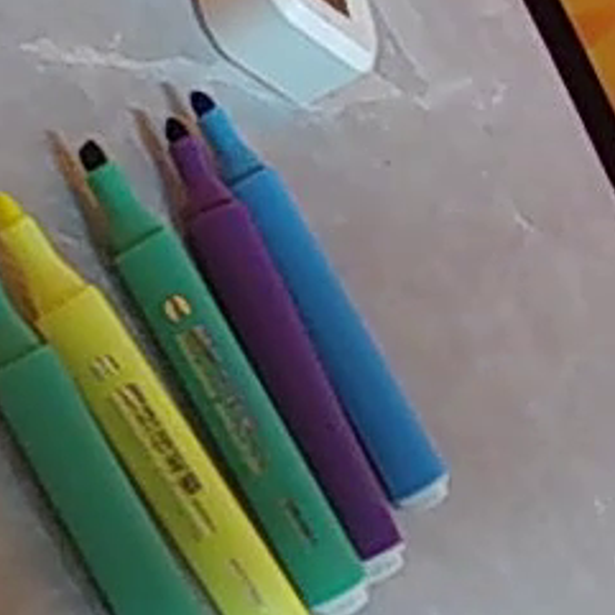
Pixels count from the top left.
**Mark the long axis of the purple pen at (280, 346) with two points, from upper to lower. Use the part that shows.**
(163, 122) and (394, 571)

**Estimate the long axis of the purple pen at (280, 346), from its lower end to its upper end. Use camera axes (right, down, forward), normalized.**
x=-0.46, y=-0.89, z=0.08

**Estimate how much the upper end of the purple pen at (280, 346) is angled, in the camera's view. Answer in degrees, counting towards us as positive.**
-4

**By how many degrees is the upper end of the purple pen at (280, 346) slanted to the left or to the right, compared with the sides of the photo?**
left by 27°

